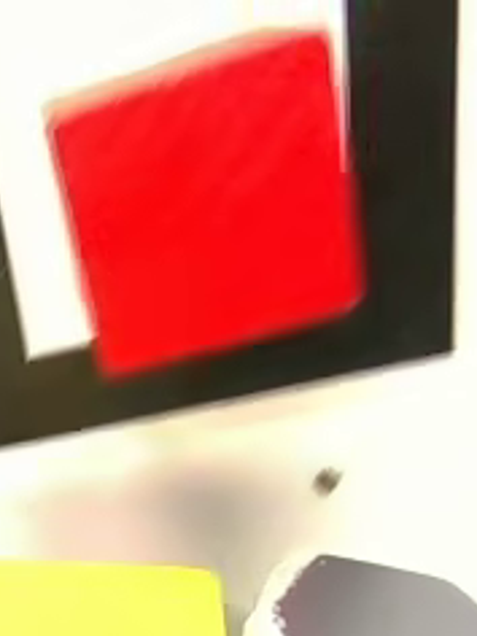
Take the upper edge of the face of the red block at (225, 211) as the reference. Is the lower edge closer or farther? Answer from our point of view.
Farther.
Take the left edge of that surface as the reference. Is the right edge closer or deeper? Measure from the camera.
Deeper.
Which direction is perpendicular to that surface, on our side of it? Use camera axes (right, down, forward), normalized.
[0.19, 0.32, -0.93]
